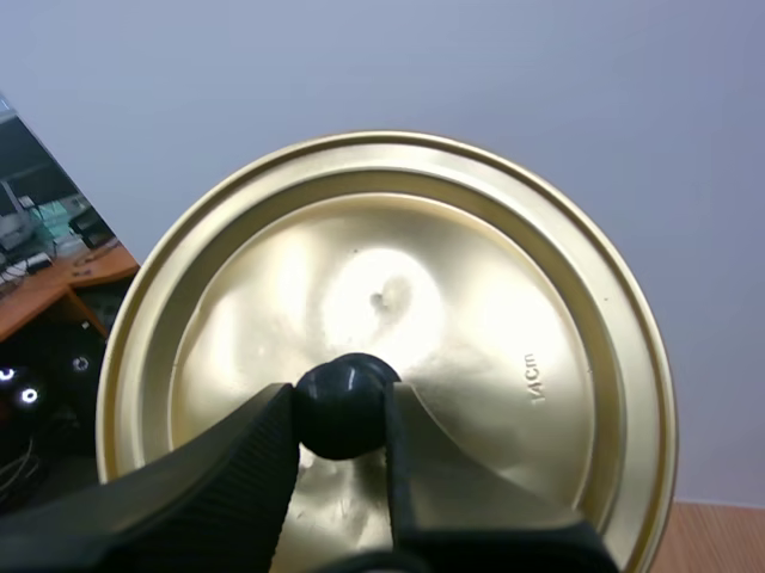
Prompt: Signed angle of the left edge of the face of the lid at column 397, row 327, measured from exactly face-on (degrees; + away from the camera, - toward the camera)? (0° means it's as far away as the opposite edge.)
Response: 7

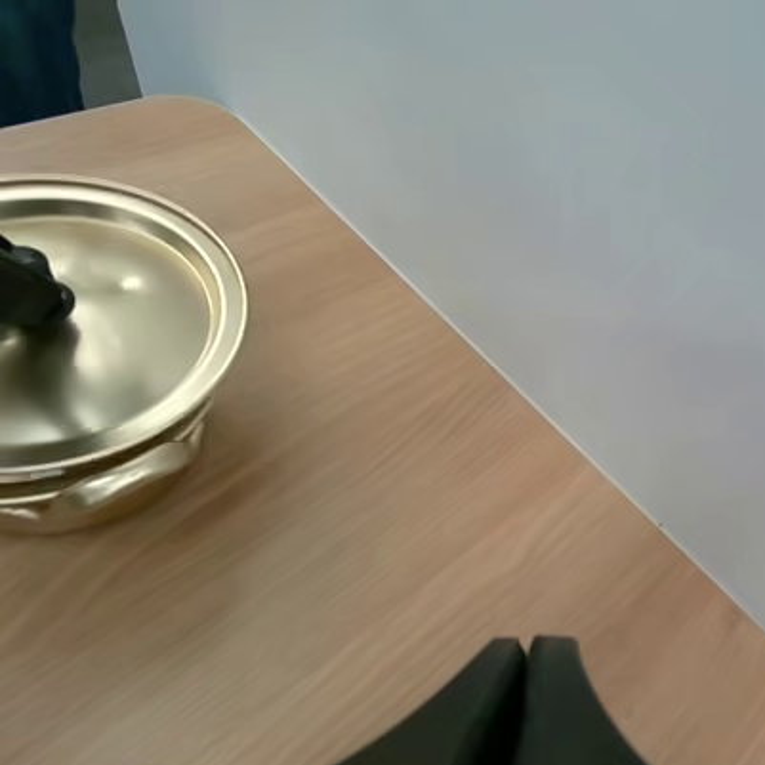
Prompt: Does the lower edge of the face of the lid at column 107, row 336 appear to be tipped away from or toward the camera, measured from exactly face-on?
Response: toward the camera

